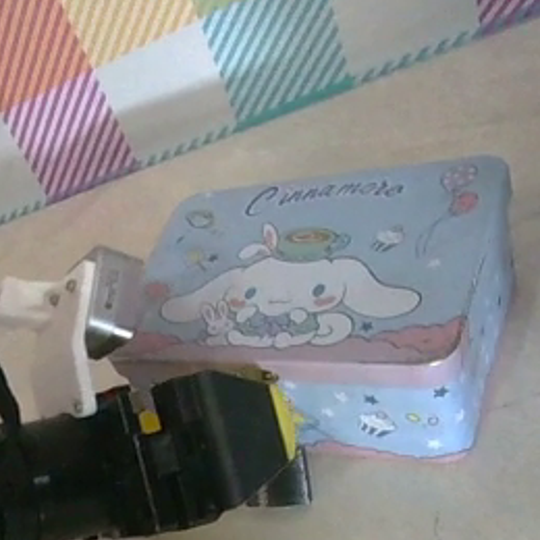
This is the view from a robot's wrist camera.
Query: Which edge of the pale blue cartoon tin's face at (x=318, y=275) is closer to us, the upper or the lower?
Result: the lower edge
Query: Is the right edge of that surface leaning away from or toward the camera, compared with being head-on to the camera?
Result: toward the camera
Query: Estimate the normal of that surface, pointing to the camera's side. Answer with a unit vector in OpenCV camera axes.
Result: x=-0.31, y=-0.71, z=-0.64
